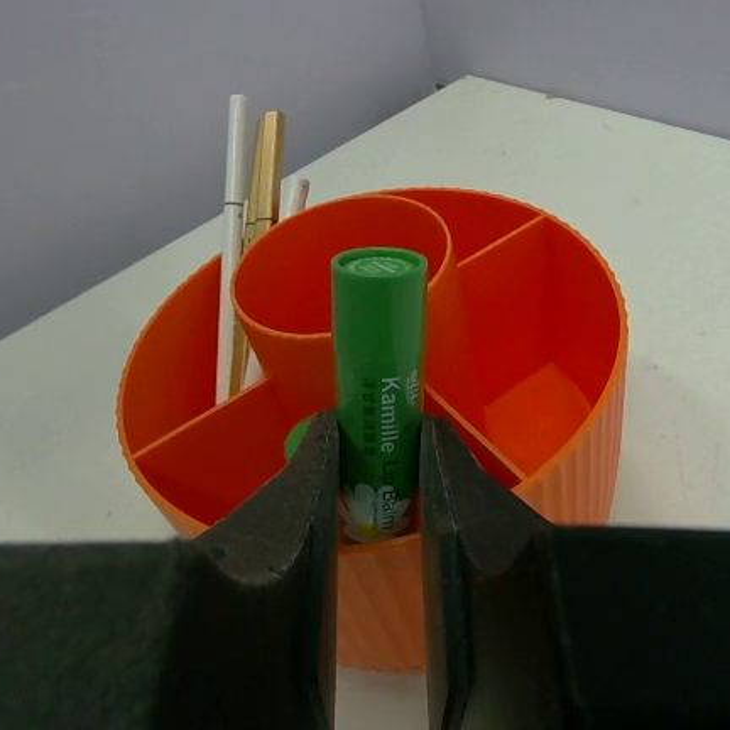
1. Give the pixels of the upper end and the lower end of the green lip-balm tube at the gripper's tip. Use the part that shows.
(x=381, y=248) and (x=374, y=541)
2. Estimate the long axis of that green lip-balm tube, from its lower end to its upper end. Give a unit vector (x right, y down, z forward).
[0.01, -0.91, -0.41]
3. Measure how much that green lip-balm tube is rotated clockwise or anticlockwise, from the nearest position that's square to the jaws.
Clockwise by 2 degrees.
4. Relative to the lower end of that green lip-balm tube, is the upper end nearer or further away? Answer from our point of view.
Nearer.
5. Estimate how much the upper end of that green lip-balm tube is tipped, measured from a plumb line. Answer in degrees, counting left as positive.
-18
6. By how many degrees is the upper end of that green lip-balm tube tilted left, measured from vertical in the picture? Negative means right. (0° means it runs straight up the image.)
-1
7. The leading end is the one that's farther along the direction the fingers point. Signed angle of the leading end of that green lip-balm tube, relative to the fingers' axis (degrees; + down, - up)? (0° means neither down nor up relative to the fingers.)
-63
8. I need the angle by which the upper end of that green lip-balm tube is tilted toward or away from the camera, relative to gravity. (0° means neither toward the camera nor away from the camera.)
Away by 18 degrees.
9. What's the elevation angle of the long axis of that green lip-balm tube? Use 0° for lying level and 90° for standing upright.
66 degrees.
